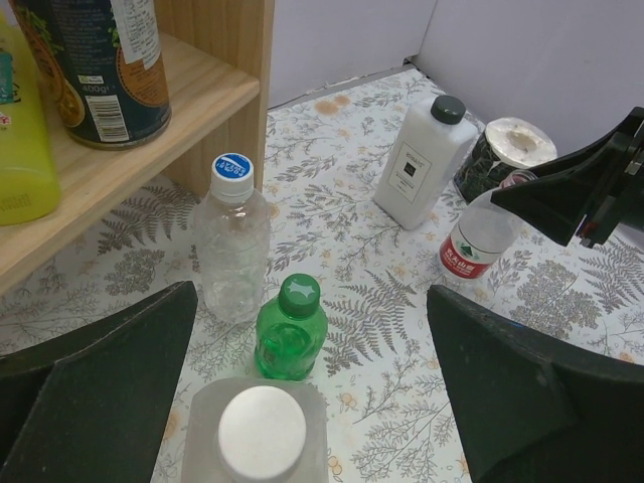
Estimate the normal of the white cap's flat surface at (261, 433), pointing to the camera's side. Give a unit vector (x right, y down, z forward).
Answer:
(0.20, -0.57, -0.80)
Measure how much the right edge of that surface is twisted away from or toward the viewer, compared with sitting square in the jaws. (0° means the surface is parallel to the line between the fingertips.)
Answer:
11 degrees away
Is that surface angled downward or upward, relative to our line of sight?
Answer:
up
